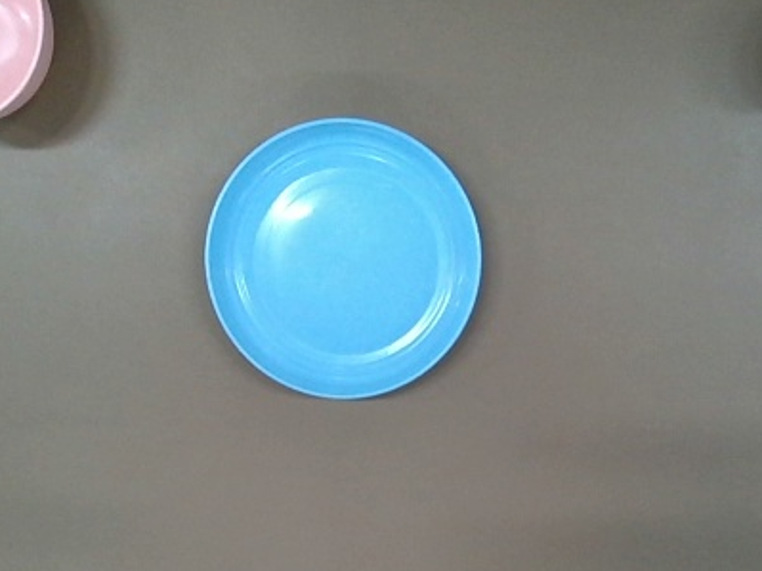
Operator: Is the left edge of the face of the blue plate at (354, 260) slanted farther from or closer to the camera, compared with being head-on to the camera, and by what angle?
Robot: farther by 4 deg
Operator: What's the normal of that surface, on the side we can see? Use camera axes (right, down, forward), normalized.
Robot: x=-0.04, y=0.02, z=-1.00
